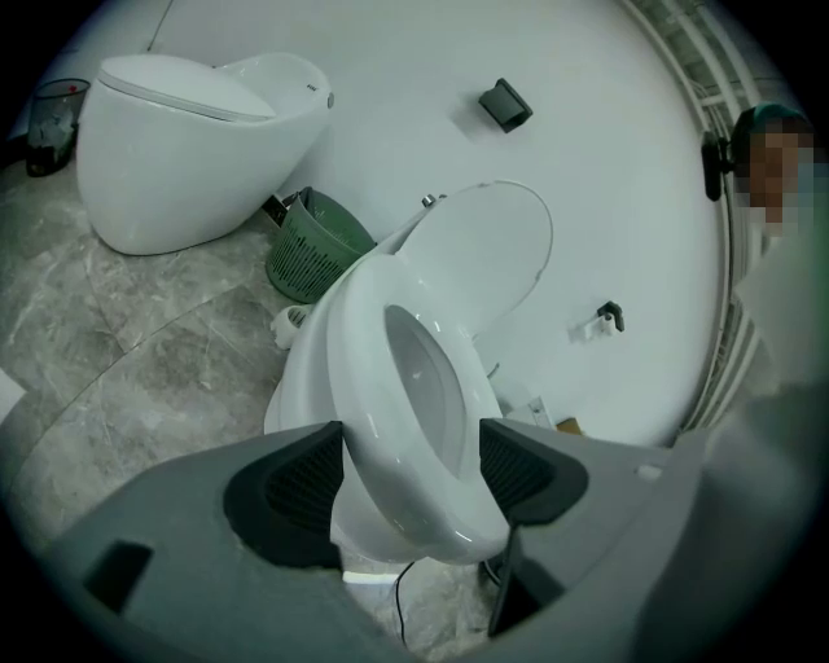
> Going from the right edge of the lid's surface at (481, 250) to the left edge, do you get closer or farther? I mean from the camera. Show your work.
Normal (right, down, forward): x=0.11, y=0.38, z=-0.92
Result: Closer
